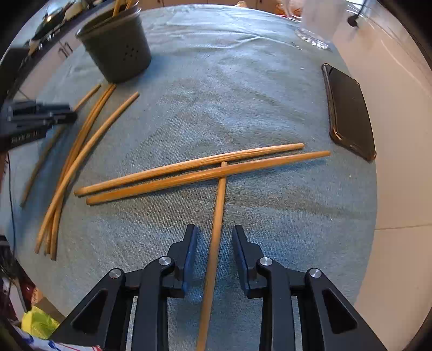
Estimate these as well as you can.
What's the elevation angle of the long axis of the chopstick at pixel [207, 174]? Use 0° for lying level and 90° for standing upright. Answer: 1 degree
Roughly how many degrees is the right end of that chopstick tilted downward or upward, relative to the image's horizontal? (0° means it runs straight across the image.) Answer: 12 degrees up
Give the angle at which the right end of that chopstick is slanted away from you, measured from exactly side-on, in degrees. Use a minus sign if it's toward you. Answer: 0
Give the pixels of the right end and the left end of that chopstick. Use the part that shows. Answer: [330, 152] and [86, 202]
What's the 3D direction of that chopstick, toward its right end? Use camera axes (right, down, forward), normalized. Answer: x=0.98, y=-0.20, z=0.05
